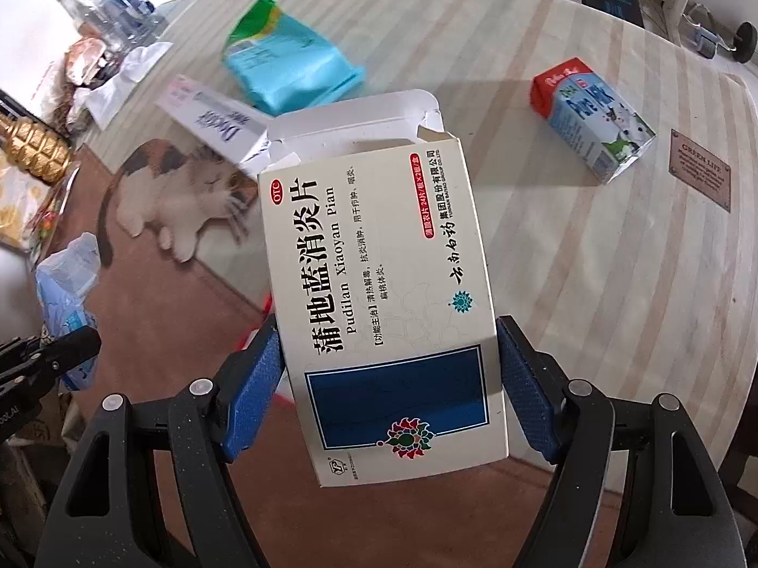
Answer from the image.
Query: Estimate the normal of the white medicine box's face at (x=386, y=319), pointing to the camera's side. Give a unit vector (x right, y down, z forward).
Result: x=-0.05, y=0.03, z=-1.00
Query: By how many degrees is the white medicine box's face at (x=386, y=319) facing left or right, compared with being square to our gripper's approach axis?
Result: 1° left
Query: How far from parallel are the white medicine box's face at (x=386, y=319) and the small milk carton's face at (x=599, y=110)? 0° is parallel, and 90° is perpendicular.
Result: 17°
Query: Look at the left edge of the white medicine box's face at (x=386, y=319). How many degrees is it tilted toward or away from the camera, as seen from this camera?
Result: 2° away
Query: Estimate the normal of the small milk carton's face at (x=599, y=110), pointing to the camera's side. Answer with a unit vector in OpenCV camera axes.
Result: x=-0.27, y=-0.18, z=-0.95
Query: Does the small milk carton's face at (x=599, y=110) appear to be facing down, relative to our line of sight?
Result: no
